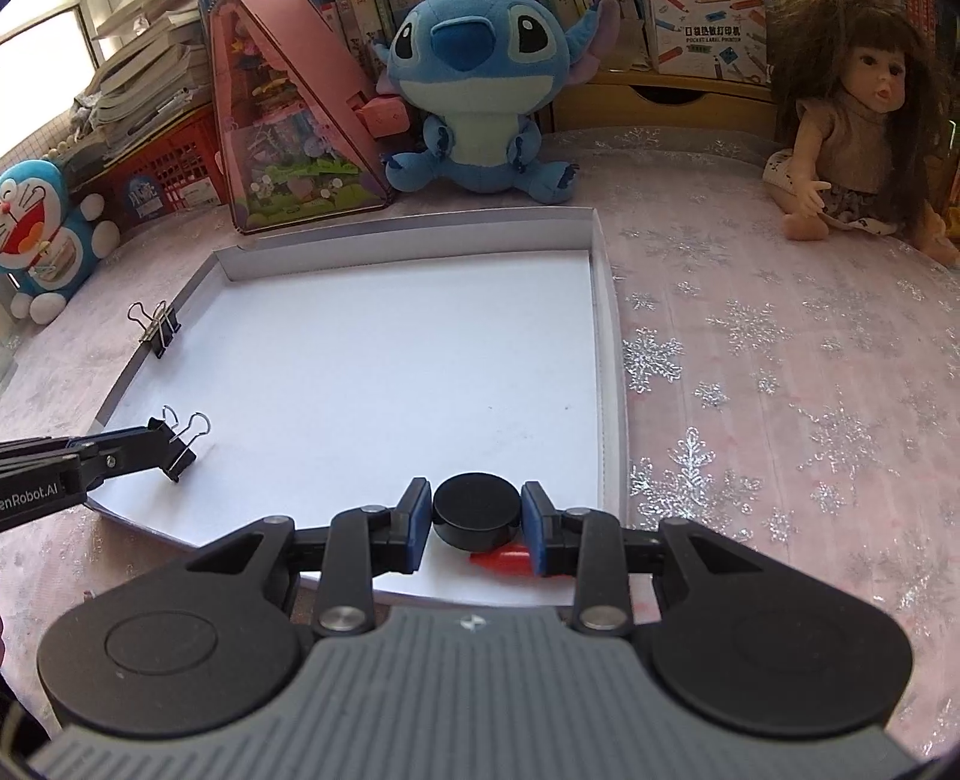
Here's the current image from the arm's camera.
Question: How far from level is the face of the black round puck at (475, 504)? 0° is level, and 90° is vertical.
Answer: 15 degrees

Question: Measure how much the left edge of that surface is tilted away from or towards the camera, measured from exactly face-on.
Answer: away by 2 degrees

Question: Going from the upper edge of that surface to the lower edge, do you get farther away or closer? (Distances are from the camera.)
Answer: closer

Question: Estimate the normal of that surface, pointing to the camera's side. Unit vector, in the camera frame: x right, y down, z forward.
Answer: (-0.02, -0.79, -0.62)

